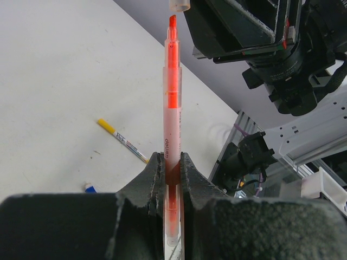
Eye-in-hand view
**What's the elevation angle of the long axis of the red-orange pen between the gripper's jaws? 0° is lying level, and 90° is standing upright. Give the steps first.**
Ends: upper (172, 15); lower (172, 246)
Axis, lower to upper (right, down, forward): (0.00, -0.97, -0.26)
Up: (0.51, -0.52, -0.69)
Result: 43°

